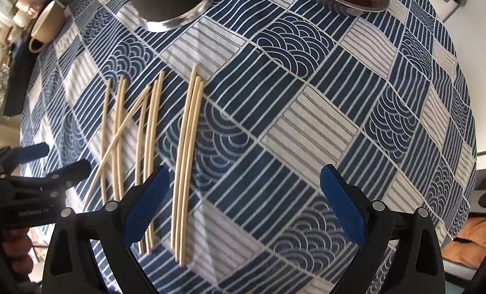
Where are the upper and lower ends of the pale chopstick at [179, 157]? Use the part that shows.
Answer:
[195, 64] and [173, 249]
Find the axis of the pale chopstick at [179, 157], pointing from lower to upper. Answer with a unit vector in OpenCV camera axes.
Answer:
x=0.11, y=-0.99, z=0.04
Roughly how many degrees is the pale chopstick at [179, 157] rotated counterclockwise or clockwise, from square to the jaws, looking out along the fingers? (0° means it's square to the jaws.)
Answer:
Clockwise by 7 degrees.
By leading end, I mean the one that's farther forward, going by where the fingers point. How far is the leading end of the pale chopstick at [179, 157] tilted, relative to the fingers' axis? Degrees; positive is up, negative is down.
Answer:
63
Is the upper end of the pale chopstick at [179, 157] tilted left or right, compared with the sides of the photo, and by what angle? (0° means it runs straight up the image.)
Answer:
Right by 7 degrees.
